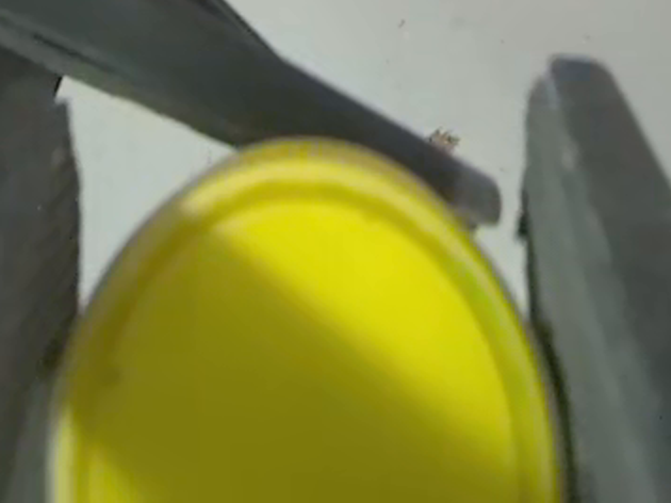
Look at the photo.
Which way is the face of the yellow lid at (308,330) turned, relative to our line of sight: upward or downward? down
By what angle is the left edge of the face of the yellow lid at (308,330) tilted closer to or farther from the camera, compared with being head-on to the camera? closer by 3 degrees
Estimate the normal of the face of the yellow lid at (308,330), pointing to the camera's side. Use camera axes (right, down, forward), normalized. x=0.06, y=0.11, z=-0.99
